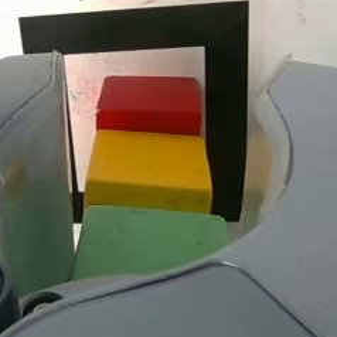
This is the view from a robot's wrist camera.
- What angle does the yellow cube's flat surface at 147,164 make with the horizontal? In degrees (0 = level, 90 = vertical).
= 83 degrees
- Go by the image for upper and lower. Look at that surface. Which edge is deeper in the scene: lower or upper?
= the upper edge
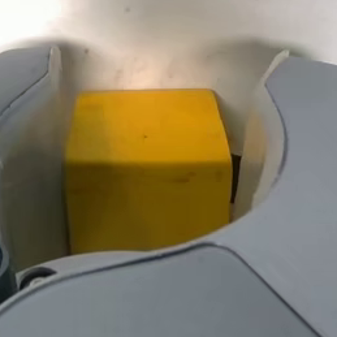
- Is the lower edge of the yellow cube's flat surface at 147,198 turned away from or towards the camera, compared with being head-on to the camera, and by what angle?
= away from the camera by 30 degrees
